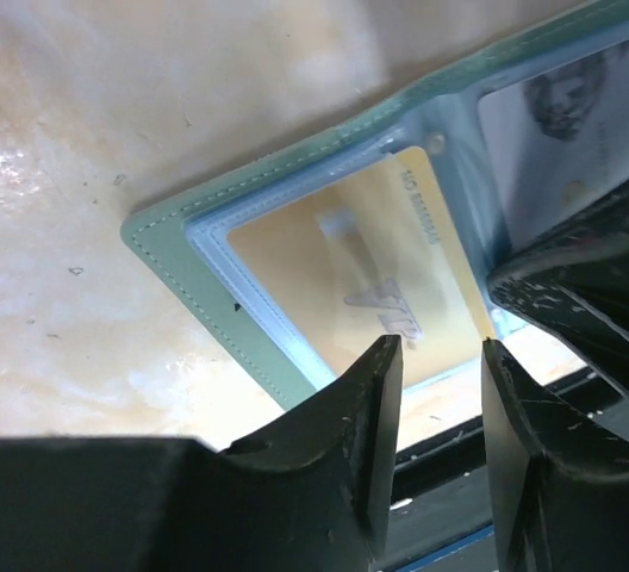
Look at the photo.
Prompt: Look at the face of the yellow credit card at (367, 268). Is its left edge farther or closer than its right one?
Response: Closer

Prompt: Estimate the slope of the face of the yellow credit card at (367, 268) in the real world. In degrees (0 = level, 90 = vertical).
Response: 1°

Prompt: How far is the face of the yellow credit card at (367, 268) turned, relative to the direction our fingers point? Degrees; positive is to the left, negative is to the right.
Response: -19

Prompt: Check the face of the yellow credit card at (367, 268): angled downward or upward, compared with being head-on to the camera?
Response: Down

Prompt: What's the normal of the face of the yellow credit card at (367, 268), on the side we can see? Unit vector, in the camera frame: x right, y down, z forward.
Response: [0.14, 0.61, -0.78]

